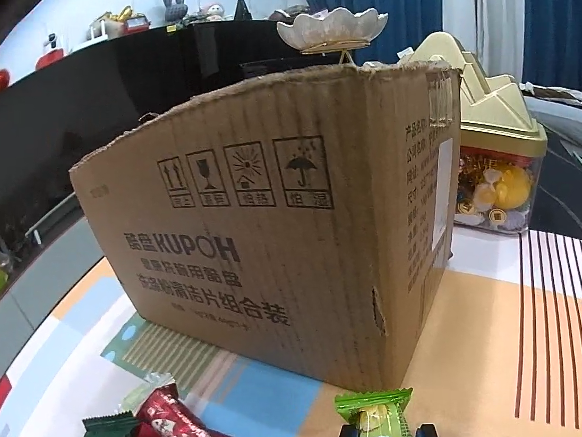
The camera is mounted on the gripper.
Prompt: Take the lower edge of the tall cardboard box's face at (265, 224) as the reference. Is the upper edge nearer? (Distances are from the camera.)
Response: yep

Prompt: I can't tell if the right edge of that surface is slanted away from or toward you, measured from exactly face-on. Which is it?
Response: toward

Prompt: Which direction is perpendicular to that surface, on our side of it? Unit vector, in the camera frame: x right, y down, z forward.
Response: [-0.53, 0.47, -0.70]

